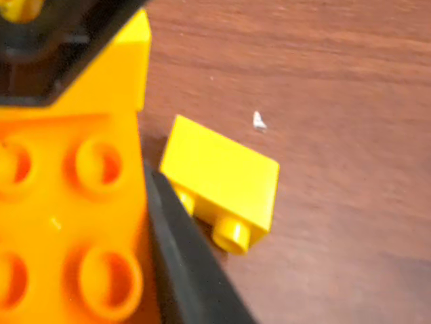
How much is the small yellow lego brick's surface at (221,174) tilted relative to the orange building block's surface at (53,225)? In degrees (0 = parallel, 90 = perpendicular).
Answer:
6 degrees
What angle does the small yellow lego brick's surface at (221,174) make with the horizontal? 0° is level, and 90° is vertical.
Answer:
3 degrees
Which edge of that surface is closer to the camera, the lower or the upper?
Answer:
lower
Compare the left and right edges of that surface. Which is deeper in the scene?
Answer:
right
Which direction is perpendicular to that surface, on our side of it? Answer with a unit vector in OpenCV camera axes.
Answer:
x=0.31, y=-0.36, z=-0.88
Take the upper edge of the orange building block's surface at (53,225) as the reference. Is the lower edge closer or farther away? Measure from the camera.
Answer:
closer
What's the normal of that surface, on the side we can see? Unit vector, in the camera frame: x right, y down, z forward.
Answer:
x=0.21, y=-0.38, z=-0.90
